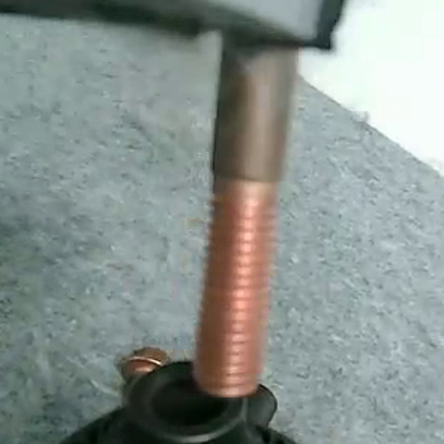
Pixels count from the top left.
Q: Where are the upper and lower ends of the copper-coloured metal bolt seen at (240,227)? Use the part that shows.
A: (259,46) and (223,397)
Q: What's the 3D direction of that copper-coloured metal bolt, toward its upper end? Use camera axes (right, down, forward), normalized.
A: (0.09, -0.98, -0.18)
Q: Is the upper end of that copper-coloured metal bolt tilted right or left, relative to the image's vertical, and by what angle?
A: right by 6 degrees
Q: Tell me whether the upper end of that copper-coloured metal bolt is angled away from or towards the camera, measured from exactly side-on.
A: towards the camera
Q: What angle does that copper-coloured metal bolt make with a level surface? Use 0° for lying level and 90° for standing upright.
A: 61 degrees
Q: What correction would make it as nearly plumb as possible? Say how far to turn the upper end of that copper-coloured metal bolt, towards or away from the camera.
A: turn it towards the camera by 23 degrees
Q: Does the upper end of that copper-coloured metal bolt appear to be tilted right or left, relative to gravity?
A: left
